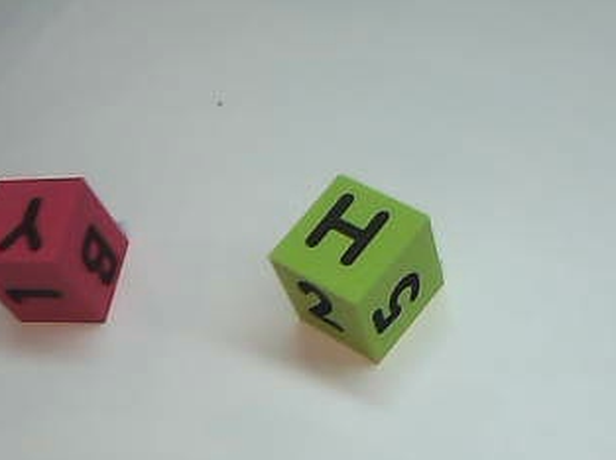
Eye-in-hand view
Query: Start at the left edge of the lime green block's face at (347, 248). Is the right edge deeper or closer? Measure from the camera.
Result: closer
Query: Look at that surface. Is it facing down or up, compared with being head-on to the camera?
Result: up
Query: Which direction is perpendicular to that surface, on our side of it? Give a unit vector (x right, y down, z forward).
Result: [-0.26, -0.61, -0.75]
